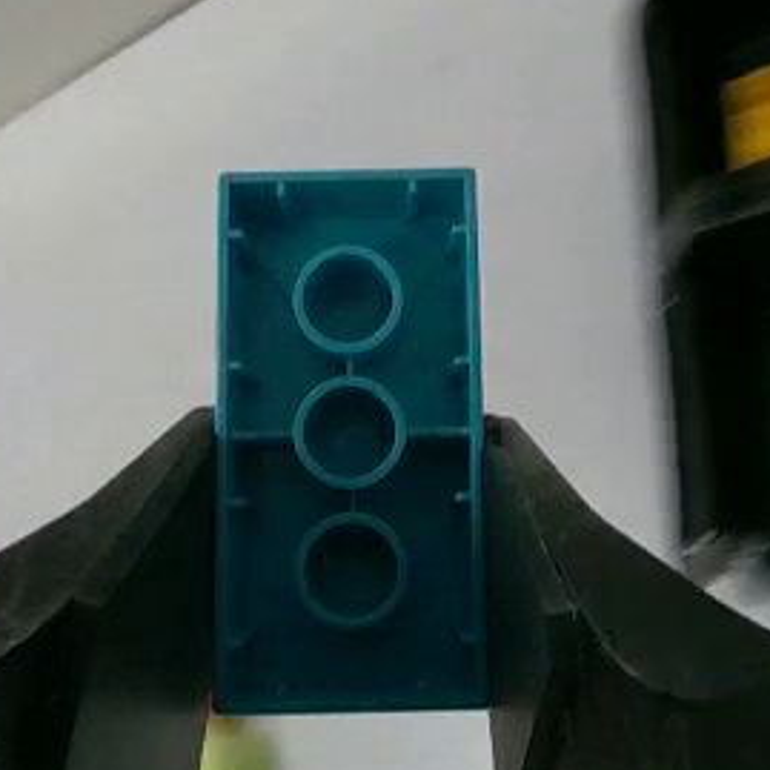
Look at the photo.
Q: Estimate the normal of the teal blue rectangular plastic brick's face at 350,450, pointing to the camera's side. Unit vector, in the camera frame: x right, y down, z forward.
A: x=-0.01, y=-0.18, z=-0.98
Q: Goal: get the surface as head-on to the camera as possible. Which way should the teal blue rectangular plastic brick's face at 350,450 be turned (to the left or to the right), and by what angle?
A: Turn it 2 degrees to the right
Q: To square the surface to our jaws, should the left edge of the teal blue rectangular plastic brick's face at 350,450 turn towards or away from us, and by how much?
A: 0 degrees
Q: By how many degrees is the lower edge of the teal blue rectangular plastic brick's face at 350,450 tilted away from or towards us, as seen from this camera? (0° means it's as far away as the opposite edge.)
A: 7 degrees towards us
